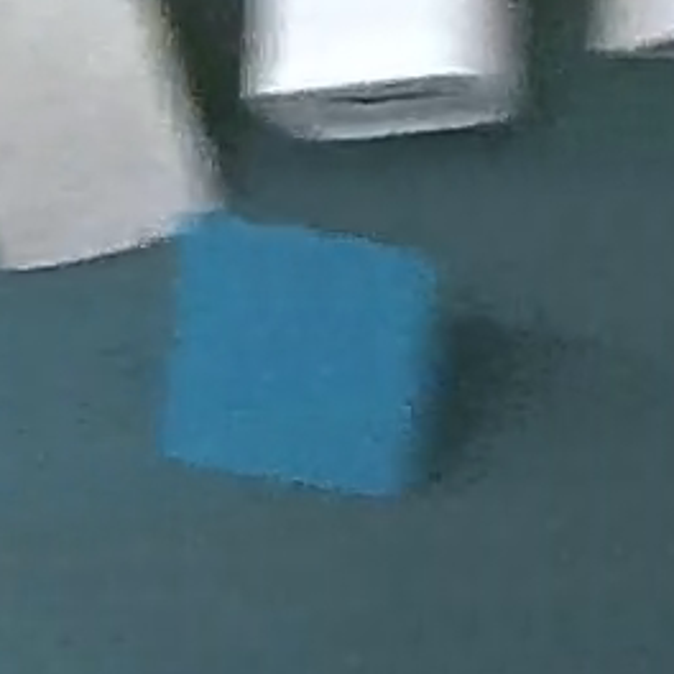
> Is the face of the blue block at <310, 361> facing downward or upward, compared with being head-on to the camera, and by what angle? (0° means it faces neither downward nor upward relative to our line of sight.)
32 deg downward
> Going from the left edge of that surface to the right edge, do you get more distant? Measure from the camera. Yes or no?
No
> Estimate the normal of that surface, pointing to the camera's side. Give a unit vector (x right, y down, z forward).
x=-0.14, y=0.51, z=-0.85
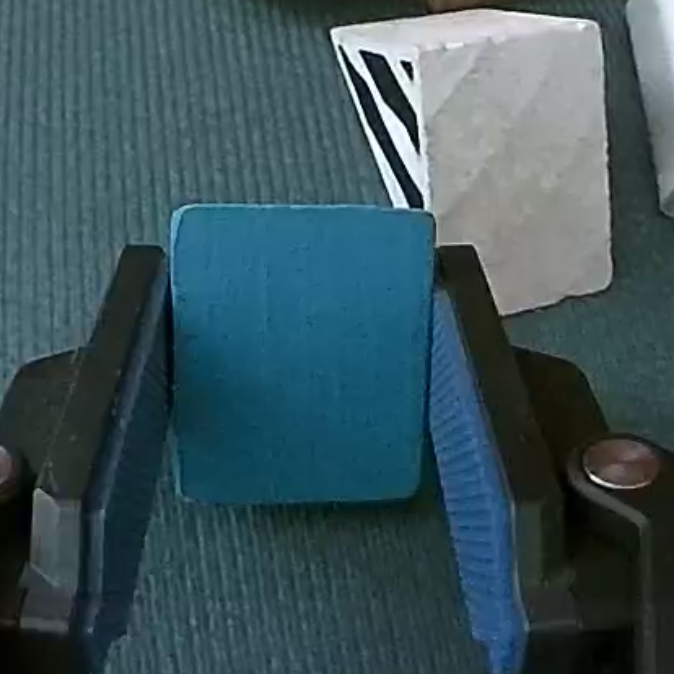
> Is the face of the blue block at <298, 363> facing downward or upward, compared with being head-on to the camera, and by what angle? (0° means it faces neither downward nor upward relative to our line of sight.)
23 deg downward
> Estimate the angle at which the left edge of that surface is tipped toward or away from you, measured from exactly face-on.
3 deg toward me
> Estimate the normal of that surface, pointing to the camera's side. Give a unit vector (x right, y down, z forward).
x=0.09, y=0.36, z=-0.93
